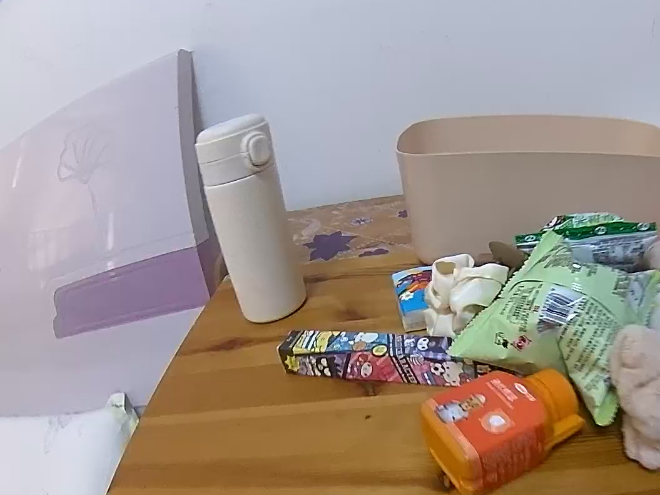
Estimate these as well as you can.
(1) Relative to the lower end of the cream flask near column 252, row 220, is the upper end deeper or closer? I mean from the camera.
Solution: Closer.
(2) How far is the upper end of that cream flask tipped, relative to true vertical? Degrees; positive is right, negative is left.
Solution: 2
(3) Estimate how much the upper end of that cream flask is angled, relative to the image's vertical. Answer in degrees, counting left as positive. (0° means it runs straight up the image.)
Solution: 12
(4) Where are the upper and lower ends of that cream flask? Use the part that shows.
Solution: column 234, row 118 and column 277, row 321
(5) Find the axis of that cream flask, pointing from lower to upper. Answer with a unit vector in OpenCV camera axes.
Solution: x=-0.16, y=-0.89, z=-0.43
